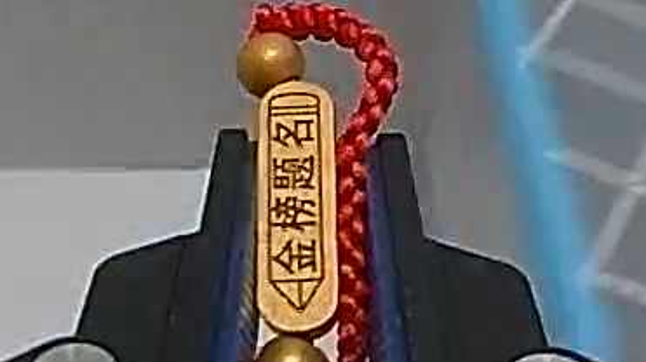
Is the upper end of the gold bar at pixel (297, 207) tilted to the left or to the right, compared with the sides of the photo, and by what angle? 1° to the right
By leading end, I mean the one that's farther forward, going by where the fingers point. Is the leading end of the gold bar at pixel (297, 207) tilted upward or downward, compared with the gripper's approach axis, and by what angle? 21° upward
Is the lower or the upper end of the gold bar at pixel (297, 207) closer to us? The lower end
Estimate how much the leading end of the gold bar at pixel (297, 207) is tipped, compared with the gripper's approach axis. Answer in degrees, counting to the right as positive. 0
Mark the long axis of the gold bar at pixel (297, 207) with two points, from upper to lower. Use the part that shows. (299, 79) and (295, 334)
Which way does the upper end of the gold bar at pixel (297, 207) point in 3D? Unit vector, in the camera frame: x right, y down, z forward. x=0.00, y=-0.77, z=0.63
